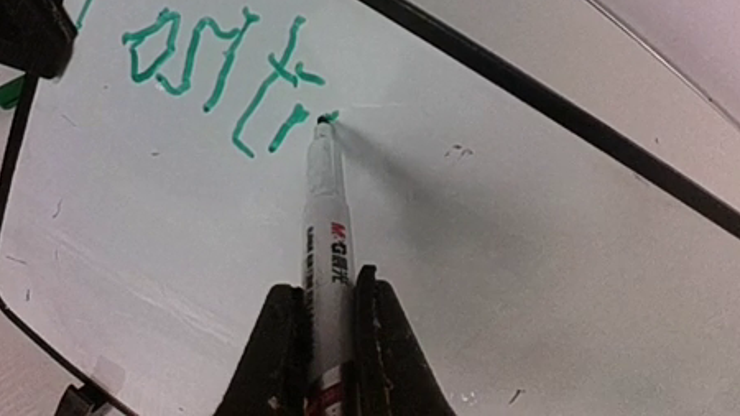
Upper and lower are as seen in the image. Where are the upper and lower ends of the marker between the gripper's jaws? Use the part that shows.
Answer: <325, 117> and <333, 415>
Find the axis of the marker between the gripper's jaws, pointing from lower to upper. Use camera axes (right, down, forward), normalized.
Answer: [-0.08, -0.59, 0.81]
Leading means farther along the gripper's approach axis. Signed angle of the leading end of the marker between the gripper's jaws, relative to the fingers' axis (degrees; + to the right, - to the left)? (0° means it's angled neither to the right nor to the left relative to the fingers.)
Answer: -1
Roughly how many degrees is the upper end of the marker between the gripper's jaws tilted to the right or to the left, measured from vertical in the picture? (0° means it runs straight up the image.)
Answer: left by 2 deg
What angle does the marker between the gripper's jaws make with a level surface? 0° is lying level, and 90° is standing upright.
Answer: 29 deg
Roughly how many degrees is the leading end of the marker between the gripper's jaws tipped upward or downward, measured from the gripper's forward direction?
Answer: down by 9 deg
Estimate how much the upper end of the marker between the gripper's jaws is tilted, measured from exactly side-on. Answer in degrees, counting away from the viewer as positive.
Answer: 53
